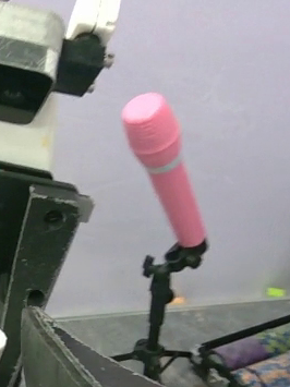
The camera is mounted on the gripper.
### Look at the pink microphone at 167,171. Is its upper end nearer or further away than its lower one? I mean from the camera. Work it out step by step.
Ends: upper 138,95; lower 196,246
Axis, lower to upper (right, down, forward): x=-0.27, y=-0.60, z=-0.75
Result: nearer

